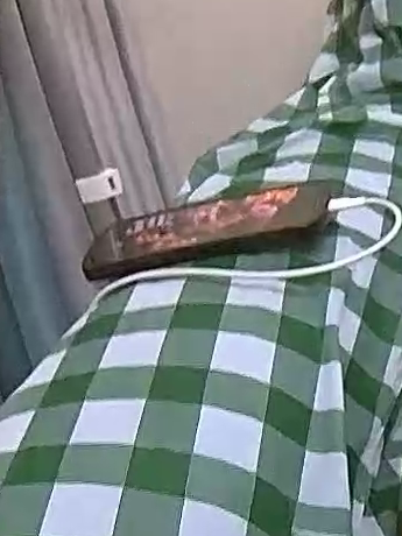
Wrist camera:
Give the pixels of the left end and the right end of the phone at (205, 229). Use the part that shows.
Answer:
(80, 259) and (331, 203)
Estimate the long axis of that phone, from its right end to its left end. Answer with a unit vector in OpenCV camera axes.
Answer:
[-0.96, 0.19, 0.23]
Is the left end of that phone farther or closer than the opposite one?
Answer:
Farther
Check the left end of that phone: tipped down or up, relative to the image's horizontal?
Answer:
Down
